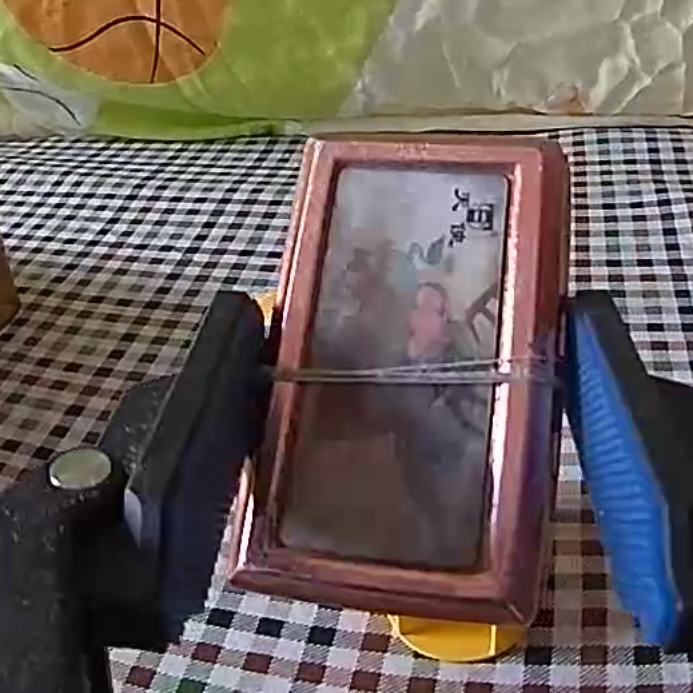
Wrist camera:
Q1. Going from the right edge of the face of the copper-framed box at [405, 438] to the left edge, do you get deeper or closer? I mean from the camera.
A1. Deeper.

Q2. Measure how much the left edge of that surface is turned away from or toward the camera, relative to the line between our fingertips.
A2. Away from the camera by 10 degrees.

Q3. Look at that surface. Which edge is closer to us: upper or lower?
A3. The lower edge.

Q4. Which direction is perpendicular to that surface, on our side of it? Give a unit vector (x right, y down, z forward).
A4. [-0.23, -0.25, -0.94]

